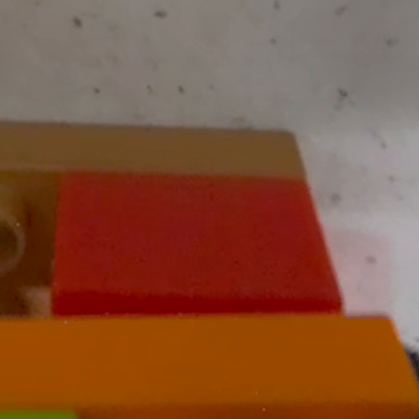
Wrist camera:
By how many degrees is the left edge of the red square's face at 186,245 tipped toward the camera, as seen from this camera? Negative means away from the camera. 6
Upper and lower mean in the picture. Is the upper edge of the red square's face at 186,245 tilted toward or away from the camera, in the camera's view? Away from the camera.
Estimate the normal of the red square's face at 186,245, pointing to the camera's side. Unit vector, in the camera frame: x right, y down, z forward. (0.09, -0.76, -0.64)
